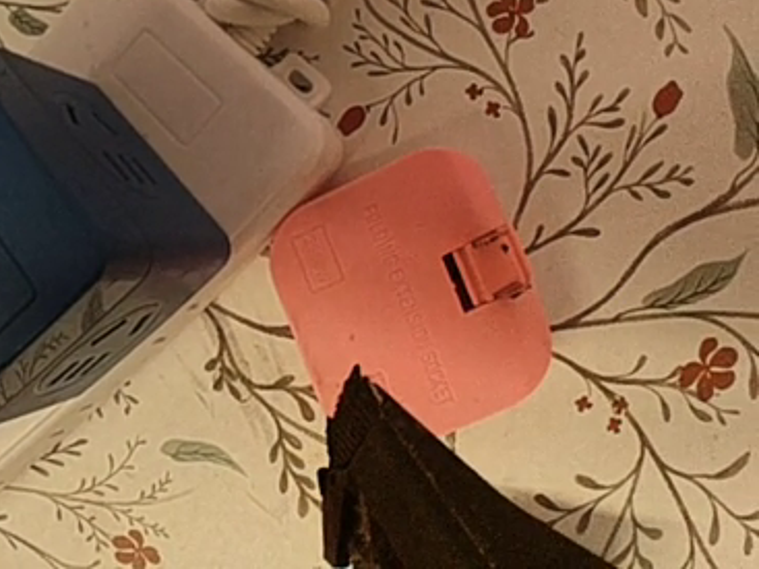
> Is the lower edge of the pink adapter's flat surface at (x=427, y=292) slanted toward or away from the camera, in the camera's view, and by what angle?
4 deg away from the camera
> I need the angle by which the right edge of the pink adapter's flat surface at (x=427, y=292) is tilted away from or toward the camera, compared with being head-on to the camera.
2 deg toward the camera
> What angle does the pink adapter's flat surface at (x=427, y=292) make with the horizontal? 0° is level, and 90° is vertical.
1 deg
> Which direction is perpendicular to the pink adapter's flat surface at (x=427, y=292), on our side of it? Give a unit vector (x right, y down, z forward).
x=-0.10, y=0.06, z=-0.99
